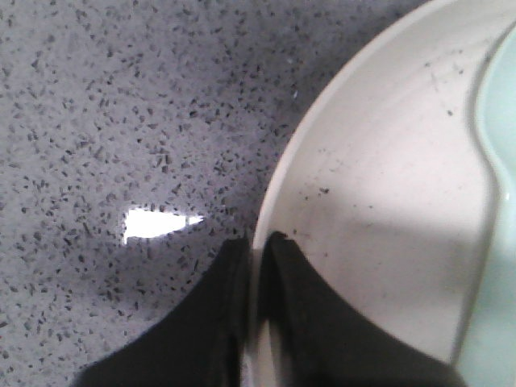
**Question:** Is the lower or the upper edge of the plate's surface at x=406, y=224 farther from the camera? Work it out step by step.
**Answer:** Normal (right, down, forward): (0.03, 0.14, -0.99)
Result: Lower

